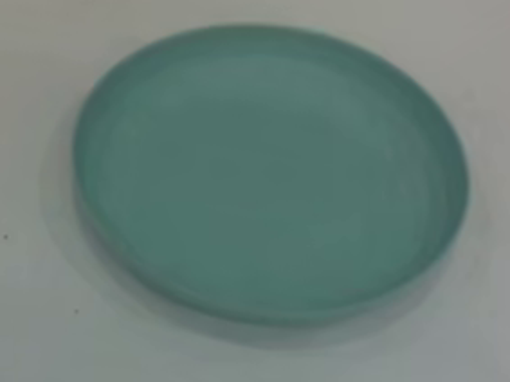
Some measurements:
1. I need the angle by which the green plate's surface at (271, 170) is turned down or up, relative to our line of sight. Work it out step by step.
Normal (right, down, forward): [0.14, -0.66, -0.74]
Result: 43 degrees up
